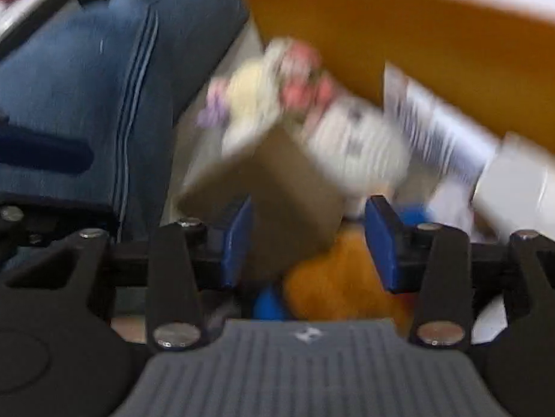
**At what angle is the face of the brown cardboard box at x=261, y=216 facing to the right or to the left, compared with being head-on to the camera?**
16 degrees left

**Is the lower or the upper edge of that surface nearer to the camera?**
upper

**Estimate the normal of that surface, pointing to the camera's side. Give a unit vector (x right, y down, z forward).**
(-0.21, 0.49, -0.85)

